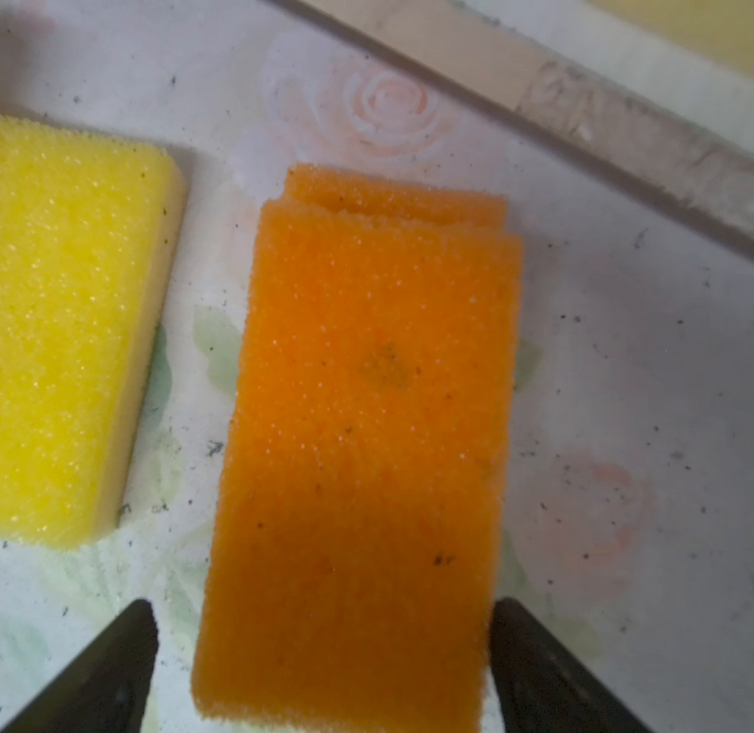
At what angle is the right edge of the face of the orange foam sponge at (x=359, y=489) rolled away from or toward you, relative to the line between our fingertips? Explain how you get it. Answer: Normal (right, down, forward): x=0.11, y=-0.14, z=-0.98
Line between the fingertips: x=0.99, y=0.00, z=0.14
Result: 2° toward me
